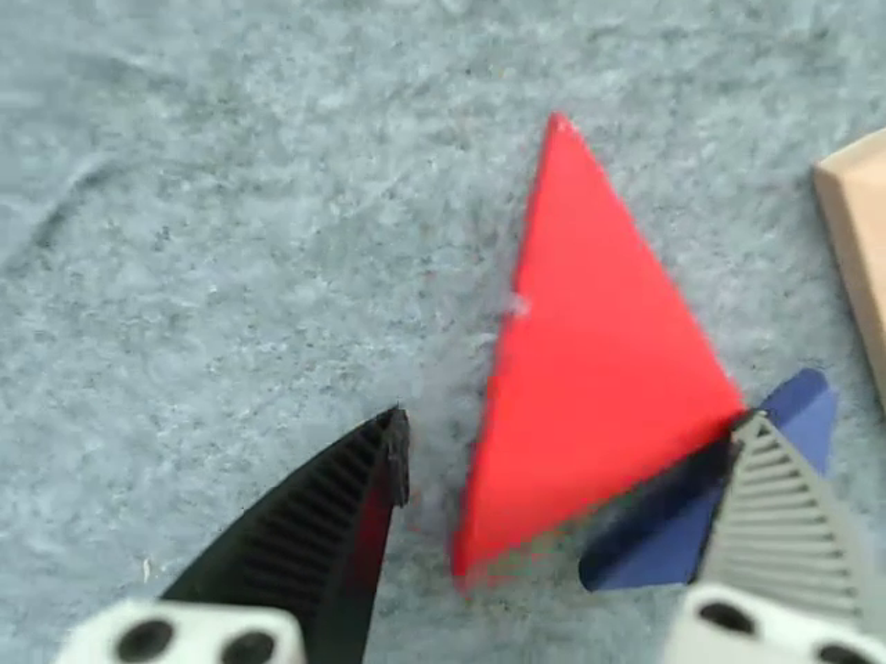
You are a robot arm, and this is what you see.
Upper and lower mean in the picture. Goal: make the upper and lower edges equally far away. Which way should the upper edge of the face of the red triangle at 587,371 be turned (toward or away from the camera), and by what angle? Turn it away from the camera by 27 degrees.
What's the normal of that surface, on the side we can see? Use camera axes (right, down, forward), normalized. (-0.03, 0.39, -0.92)
